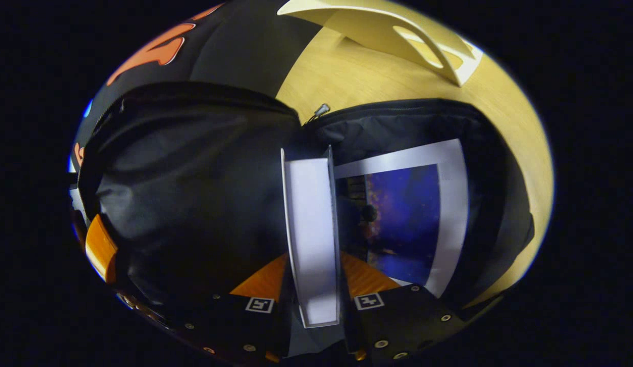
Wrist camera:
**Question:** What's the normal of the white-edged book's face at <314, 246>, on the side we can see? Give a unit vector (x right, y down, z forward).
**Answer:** (0.08, -0.19, -0.98)

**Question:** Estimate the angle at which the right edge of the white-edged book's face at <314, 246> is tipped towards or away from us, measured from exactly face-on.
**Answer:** 4° away

